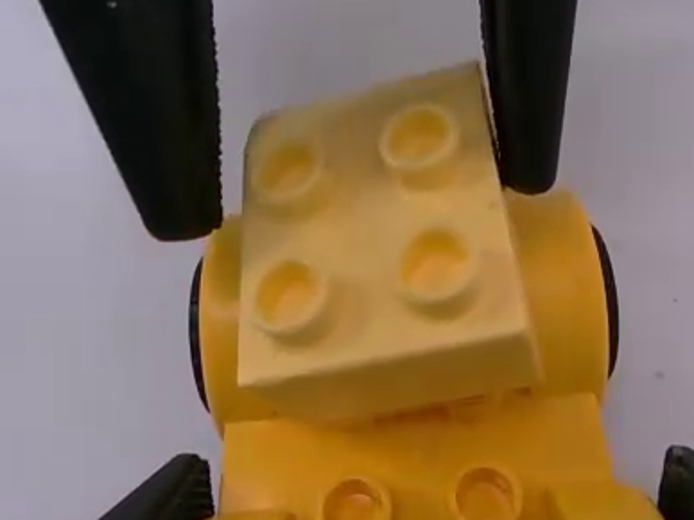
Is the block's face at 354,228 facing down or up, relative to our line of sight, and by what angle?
25° up
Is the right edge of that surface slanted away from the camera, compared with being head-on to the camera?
no
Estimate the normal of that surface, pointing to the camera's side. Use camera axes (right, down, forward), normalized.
(-0.28, -0.37, -0.89)
